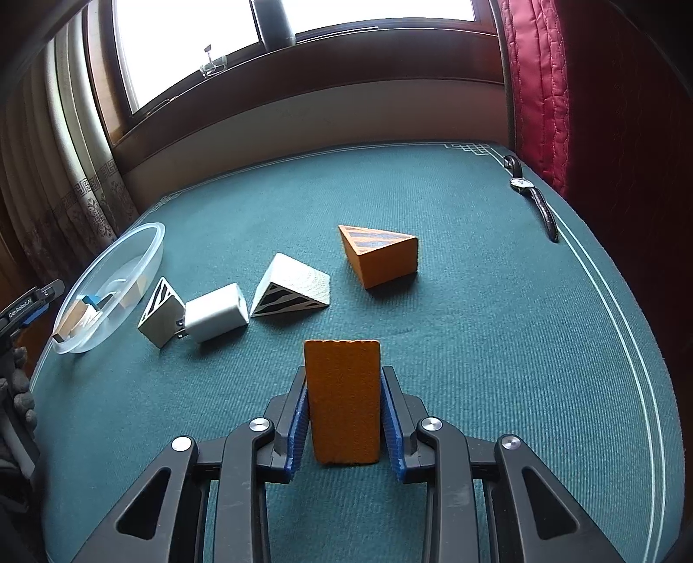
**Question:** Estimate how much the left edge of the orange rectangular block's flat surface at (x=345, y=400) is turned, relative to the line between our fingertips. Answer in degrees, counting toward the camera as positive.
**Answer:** -1

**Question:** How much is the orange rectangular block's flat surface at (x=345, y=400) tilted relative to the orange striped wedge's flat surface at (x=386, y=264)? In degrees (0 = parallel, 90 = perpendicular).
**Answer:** 44 degrees

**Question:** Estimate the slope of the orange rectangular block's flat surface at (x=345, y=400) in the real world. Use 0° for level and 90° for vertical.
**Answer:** 46 degrees

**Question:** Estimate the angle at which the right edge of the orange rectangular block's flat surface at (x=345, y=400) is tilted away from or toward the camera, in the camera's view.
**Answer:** toward by 2 degrees

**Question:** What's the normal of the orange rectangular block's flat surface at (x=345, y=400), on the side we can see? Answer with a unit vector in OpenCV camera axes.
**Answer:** x=-0.03, y=-0.01, z=-1.00

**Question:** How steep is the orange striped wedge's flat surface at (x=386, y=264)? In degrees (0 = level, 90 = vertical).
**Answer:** 89 degrees

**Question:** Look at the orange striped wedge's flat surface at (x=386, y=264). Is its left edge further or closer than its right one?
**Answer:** closer

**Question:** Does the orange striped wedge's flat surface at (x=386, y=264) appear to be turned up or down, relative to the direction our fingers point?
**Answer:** down

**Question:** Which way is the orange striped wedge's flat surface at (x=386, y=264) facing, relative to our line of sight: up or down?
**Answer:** down

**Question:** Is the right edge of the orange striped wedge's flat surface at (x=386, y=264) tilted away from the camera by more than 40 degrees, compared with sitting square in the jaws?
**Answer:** no

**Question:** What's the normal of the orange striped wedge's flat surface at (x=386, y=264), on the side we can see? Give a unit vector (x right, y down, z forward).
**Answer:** x=0.29, y=0.61, z=-0.74

